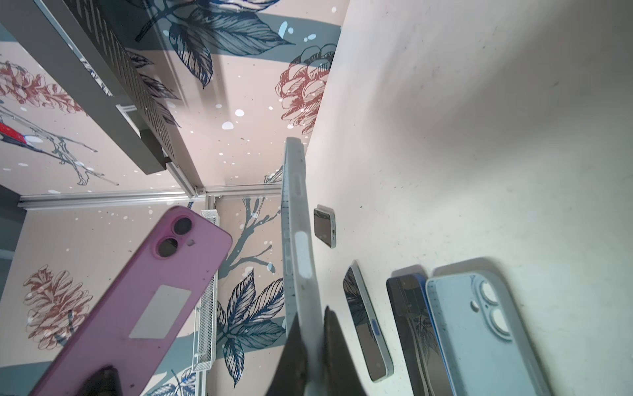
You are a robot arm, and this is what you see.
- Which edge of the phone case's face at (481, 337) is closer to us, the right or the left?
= right
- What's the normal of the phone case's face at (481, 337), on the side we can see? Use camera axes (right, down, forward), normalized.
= x=-0.97, y=0.06, z=-0.25
